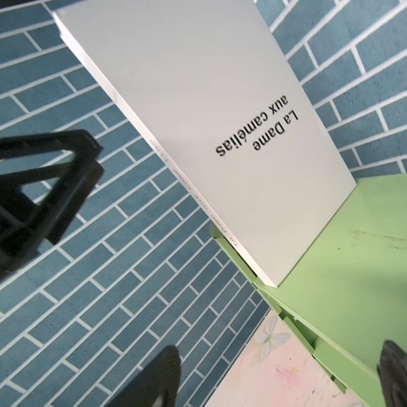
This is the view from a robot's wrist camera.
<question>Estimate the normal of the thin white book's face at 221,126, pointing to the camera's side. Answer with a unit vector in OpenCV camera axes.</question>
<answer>(0.25, -0.05, -0.97)</answer>
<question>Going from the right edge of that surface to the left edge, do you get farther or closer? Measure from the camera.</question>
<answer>Closer.</answer>
